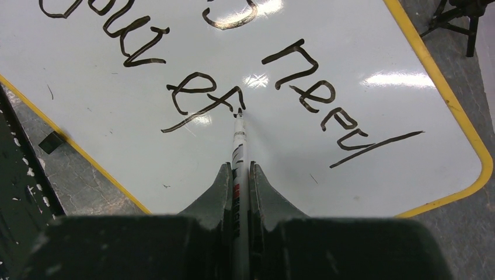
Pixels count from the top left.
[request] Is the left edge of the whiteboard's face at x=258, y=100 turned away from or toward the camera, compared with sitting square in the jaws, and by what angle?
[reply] 11° away
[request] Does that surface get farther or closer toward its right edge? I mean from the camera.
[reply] Closer
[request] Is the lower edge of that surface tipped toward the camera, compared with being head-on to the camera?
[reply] No
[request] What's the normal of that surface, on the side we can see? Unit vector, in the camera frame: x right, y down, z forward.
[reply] (-0.20, 0.45, -0.87)
